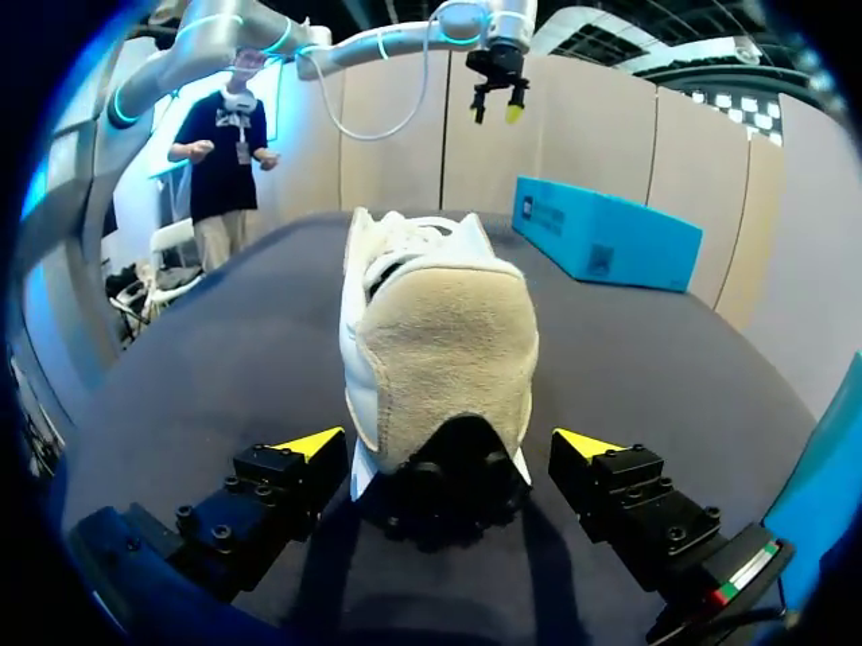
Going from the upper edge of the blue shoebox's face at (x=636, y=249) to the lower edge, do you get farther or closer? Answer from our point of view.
Farther.

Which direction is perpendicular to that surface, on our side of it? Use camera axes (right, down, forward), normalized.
[0.03, 0.52, -0.85]

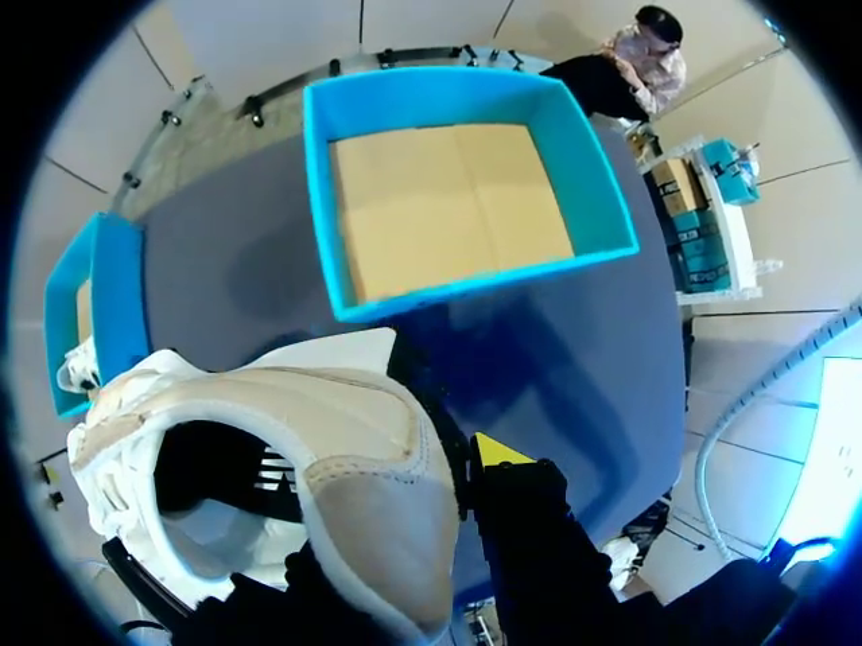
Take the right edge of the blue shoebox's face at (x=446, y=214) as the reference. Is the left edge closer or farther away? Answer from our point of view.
Closer.

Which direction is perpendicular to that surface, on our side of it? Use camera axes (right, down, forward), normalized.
[0.16, -0.02, -0.99]

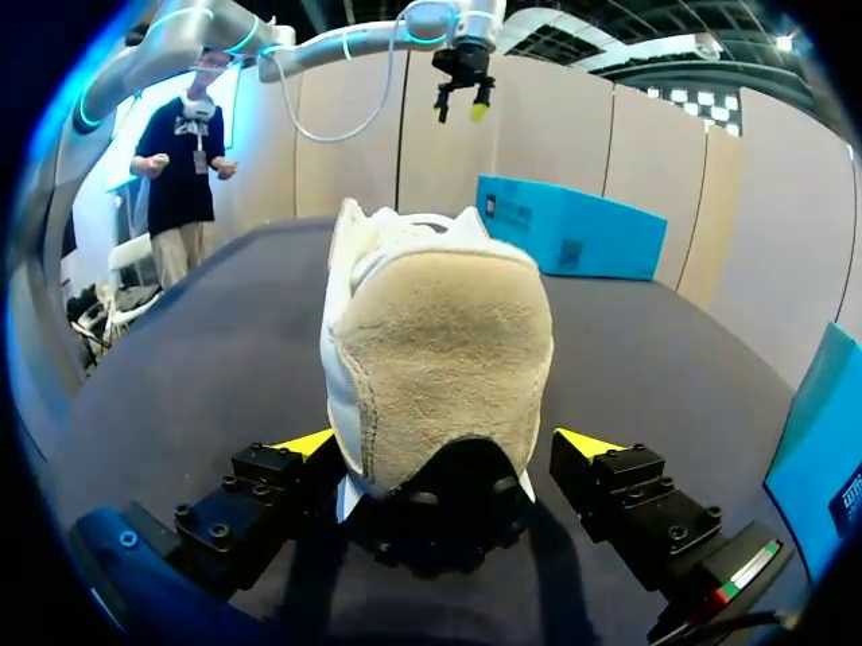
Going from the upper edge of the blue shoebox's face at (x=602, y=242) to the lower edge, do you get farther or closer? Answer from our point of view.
Farther.

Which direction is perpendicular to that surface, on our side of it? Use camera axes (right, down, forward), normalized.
[0.19, 0.50, -0.85]

